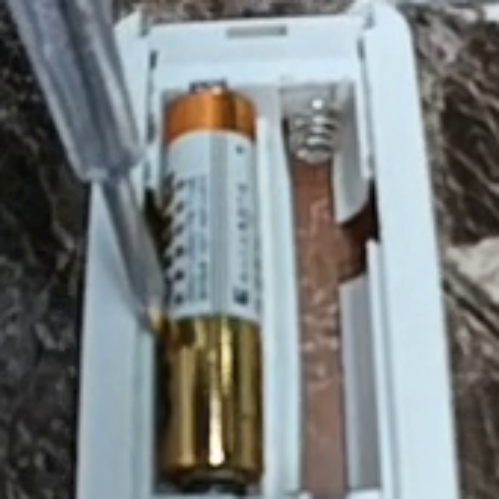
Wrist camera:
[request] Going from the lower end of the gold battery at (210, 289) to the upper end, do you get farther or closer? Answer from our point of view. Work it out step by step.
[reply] Ends: upper (207, 87); lower (213, 491)
Axis, lower to upper (right, down, forward): x=-0.03, y=-0.90, z=0.43
Result: farther
